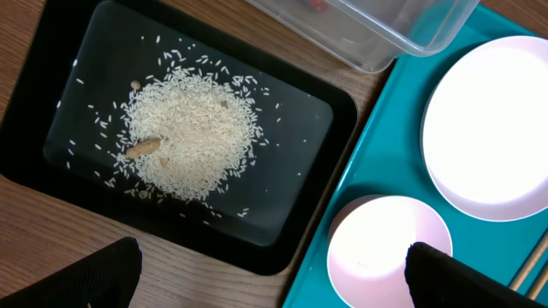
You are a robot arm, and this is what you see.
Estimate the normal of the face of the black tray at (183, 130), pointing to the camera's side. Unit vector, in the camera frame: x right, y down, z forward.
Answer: [0.08, 0.13, -0.99]
